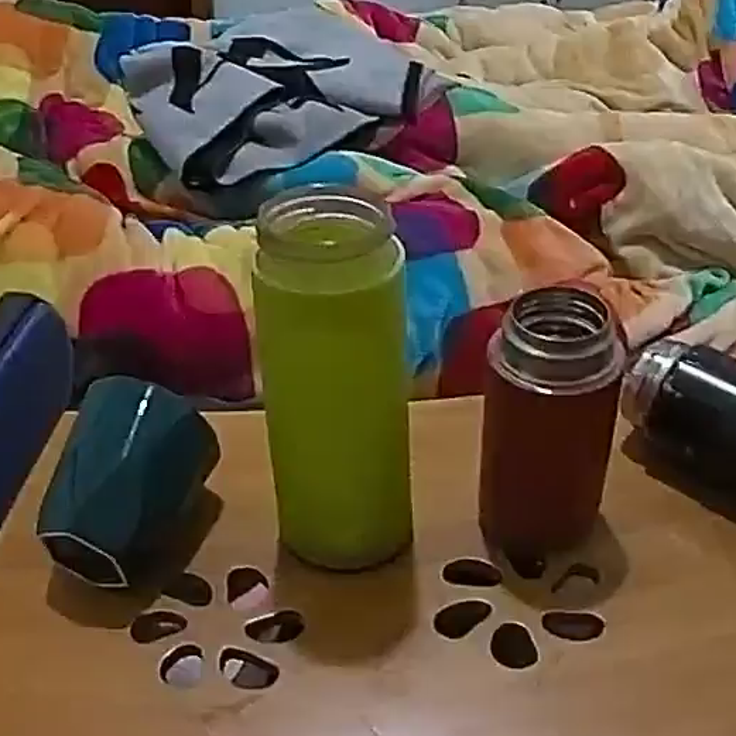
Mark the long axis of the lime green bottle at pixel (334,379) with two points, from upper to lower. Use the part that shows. (321,187) and (351,569)
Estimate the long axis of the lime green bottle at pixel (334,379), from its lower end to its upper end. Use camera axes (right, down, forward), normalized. x=-0.04, y=-0.82, z=-0.57
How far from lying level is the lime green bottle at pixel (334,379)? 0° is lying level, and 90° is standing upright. 88 degrees
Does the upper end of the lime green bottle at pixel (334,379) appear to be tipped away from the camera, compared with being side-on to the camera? no
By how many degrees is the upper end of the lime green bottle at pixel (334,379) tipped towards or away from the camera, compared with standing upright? away by 2 degrees
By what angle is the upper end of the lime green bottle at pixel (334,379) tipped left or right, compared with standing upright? left by 1 degree
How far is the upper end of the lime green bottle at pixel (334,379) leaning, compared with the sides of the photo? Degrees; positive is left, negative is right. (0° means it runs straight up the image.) 5
